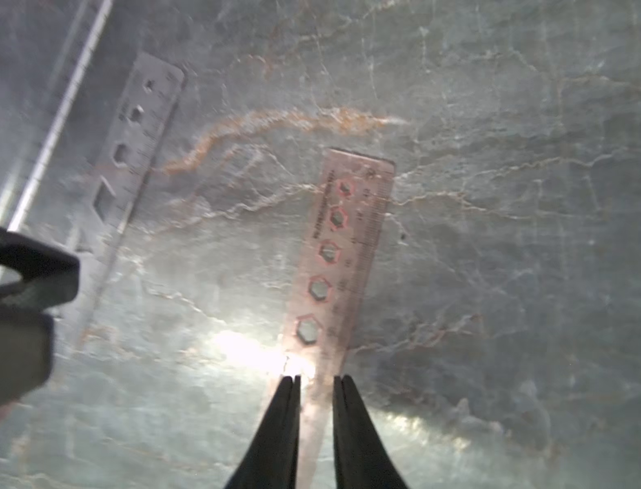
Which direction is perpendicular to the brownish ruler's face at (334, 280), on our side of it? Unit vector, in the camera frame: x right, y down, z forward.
x=-0.18, y=0.00, z=-0.98

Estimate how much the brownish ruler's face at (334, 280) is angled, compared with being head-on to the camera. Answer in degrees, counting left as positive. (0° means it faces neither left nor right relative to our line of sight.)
8

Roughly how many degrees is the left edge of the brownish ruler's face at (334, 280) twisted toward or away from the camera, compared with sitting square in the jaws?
Away by 12°

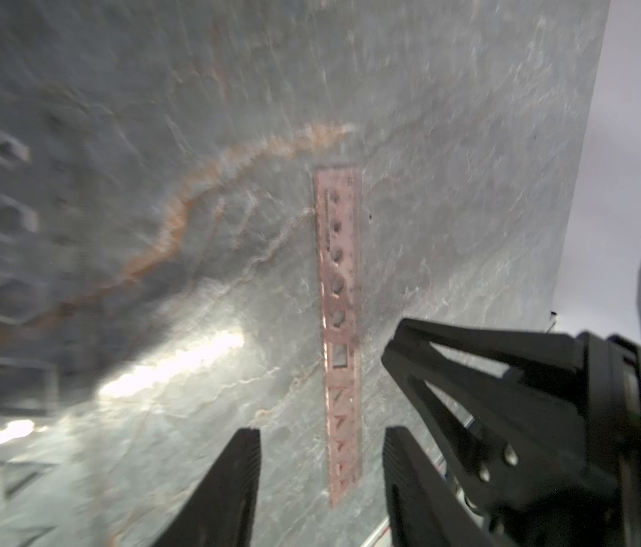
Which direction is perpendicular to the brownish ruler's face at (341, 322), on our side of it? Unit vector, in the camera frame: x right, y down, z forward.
x=0.65, y=0.21, z=-0.73

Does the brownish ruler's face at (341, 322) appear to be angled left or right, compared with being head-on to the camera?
Right

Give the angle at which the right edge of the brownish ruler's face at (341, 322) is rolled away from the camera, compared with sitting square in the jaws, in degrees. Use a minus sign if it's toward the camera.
40

